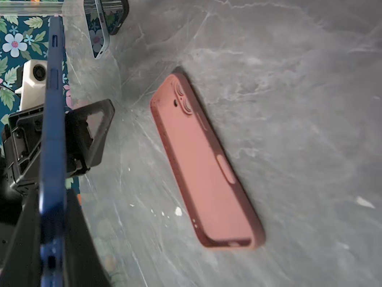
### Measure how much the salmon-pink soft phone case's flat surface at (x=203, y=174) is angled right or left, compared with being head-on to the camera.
52° left.

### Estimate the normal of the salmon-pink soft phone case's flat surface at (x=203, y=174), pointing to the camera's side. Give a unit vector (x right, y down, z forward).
x=-0.79, y=0.14, z=-0.60

